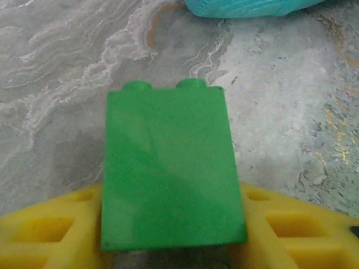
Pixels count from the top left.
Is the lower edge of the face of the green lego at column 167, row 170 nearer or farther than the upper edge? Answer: Nearer
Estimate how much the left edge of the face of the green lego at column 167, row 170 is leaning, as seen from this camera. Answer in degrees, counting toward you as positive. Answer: 2
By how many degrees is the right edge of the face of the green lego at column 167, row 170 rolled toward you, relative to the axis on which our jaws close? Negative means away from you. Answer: -2
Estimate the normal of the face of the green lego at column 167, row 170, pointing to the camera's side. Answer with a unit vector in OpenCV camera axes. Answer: x=0.06, y=-0.29, z=-0.96
